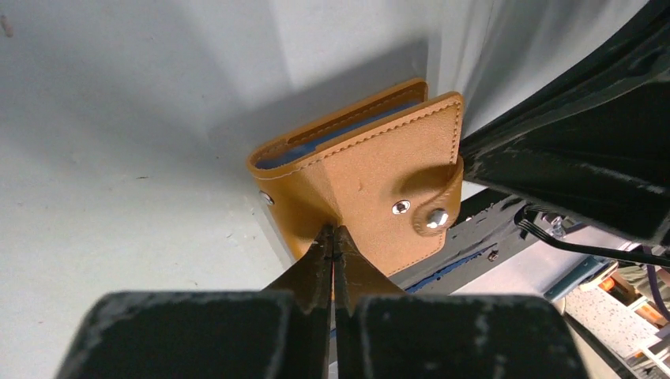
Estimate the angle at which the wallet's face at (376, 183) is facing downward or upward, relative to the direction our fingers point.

Upward by 7 deg.

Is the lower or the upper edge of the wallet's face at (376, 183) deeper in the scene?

The lower edge.

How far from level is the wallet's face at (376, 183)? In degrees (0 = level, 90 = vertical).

5 deg.

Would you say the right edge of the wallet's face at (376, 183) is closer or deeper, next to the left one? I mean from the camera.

Deeper.

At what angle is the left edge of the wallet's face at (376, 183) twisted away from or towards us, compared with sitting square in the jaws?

Towards us by 21 deg.

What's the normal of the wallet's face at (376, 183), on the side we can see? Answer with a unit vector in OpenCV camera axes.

[0.36, 0.63, -0.69]

